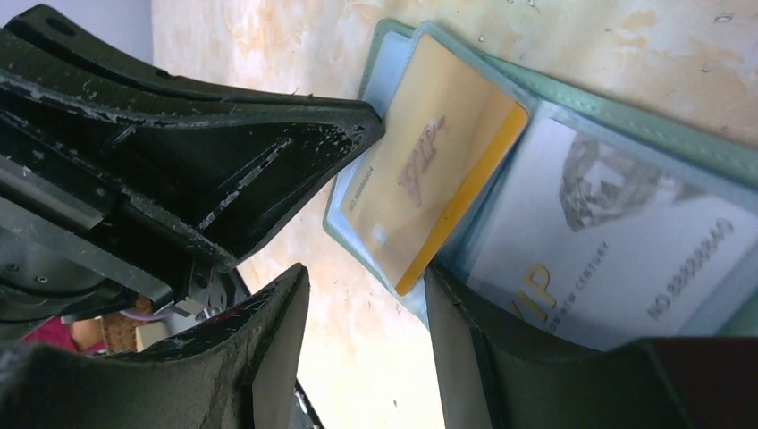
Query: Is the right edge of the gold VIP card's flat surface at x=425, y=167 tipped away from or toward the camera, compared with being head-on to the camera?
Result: Toward.
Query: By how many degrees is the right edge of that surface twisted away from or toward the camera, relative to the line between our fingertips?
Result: Toward by 53 degrees.
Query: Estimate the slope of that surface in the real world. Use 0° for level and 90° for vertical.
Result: 5 degrees.
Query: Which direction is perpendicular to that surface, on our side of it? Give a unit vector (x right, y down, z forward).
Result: x=-0.79, y=0.04, z=-0.61
